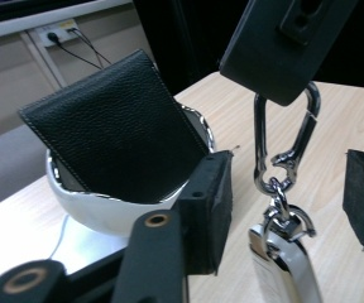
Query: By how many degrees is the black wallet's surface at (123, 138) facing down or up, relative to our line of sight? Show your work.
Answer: Normal (right, down, forward): (0.24, 0.10, -0.96)
Result: 3 degrees down
